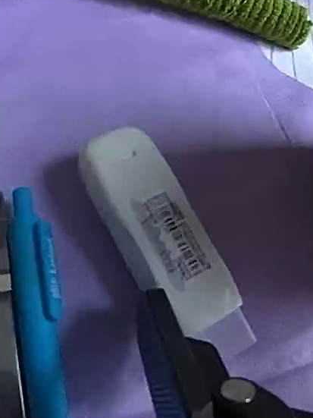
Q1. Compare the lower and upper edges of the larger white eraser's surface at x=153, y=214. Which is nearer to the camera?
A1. lower

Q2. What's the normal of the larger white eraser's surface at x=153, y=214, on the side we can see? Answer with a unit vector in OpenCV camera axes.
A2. (0.06, -0.35, -0.93)

